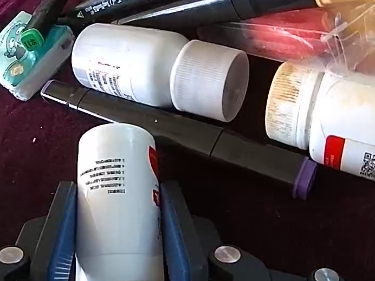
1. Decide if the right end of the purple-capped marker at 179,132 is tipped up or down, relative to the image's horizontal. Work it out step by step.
Ends: right 315,176; left 42,86
Result: down
